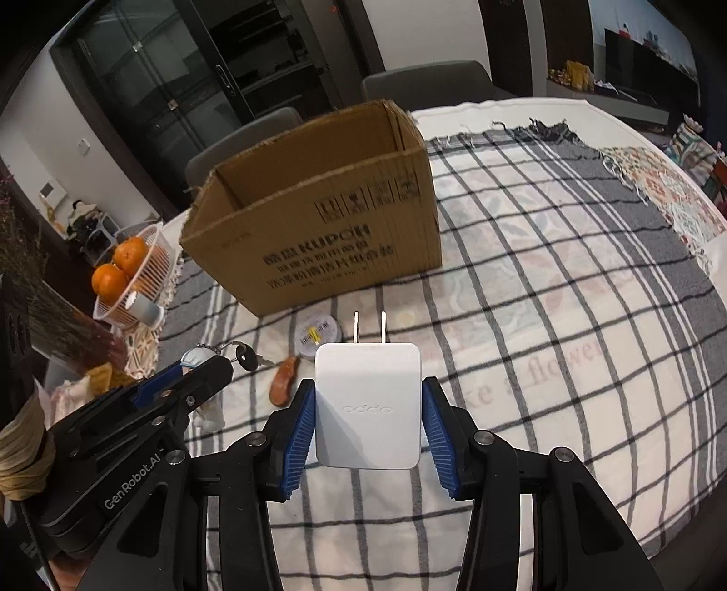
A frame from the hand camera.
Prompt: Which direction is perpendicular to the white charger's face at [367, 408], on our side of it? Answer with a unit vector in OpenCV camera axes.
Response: [-0.11, -0.19, -0.98]

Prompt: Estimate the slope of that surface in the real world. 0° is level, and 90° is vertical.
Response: 25 degrees

